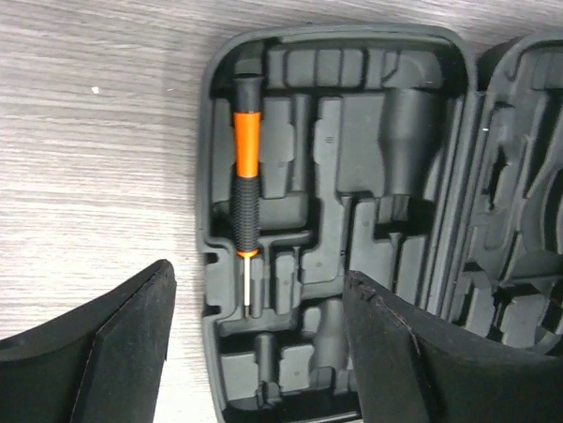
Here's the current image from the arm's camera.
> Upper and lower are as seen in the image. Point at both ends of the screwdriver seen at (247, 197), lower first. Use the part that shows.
(246, 316) and (247, 74)
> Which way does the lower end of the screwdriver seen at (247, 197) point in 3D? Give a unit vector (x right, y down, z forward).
(-0.04, 0.92, 0.38)
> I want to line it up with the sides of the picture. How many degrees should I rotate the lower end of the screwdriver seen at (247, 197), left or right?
0°
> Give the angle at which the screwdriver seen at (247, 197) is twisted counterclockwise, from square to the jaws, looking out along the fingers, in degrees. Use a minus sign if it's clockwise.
-1
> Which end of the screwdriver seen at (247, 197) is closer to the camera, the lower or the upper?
The upper end
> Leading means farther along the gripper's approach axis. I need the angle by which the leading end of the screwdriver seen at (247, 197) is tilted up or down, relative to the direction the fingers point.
Up by 65°
